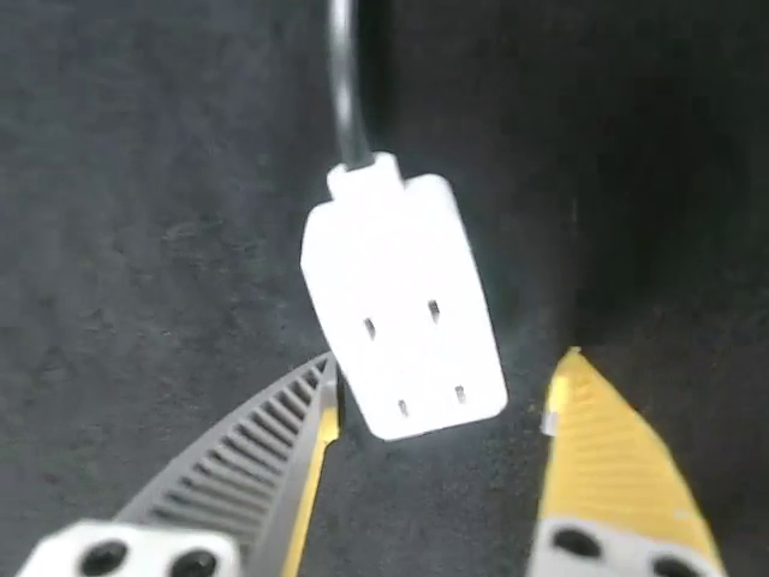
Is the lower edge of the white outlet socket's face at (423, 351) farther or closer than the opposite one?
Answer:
farther
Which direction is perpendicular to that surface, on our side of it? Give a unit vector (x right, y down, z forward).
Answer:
x=0.06, y=0.52, z=-0.85
